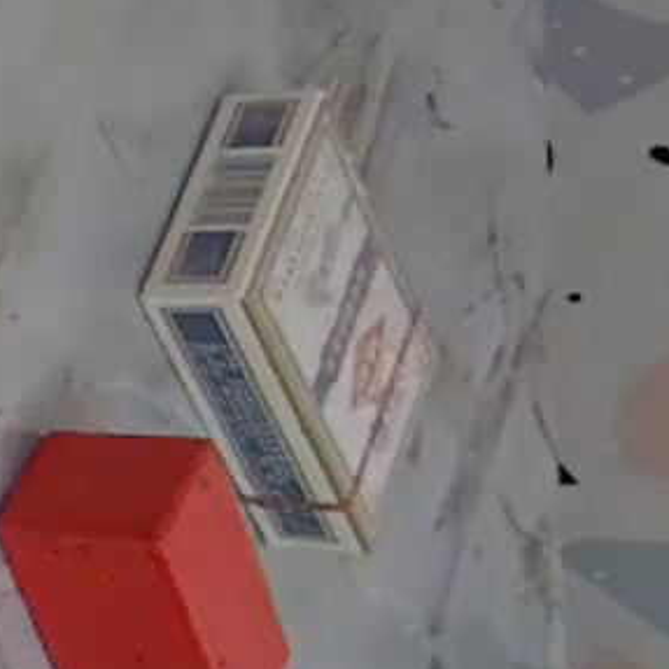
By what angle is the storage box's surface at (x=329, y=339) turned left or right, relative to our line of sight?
Right by 70°
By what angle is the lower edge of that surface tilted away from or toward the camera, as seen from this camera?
Away by 4°
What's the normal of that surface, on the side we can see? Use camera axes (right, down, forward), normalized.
(0.94, 0.02, -0.34)
